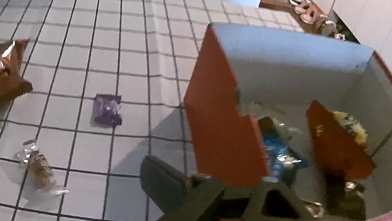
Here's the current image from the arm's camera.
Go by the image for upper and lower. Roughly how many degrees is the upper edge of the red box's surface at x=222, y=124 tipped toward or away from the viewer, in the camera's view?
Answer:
away by 4°
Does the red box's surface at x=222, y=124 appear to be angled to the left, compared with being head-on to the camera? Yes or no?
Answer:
yes
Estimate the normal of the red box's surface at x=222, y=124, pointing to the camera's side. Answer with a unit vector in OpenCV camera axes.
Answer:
[-0.93, -0.04, -0.36]
